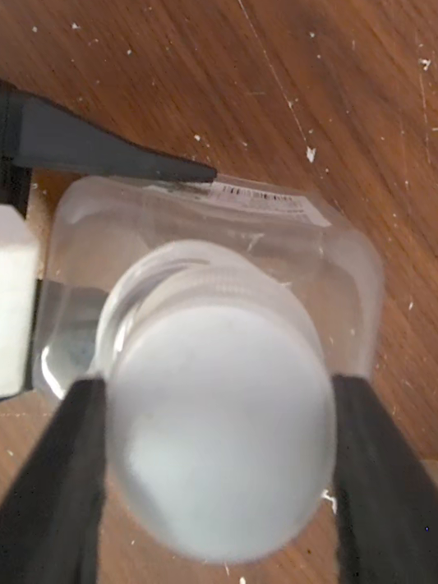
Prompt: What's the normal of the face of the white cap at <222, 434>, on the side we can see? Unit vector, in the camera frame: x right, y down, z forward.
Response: x=0.03, y=0.22, z=-0.97

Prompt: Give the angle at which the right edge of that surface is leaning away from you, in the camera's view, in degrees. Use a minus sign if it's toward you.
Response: 2

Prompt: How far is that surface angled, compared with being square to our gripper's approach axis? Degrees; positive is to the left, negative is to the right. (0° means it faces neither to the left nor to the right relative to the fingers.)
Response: 1

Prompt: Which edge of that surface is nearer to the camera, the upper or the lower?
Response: The upper edge

